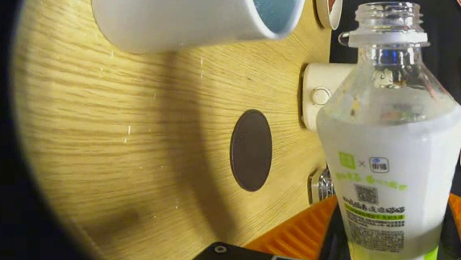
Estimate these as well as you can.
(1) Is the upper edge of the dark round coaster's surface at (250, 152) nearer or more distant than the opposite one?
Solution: Nearer
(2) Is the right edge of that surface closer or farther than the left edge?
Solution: Farther
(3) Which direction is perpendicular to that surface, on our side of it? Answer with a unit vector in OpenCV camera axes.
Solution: (0.85, 0.09, -0.53)
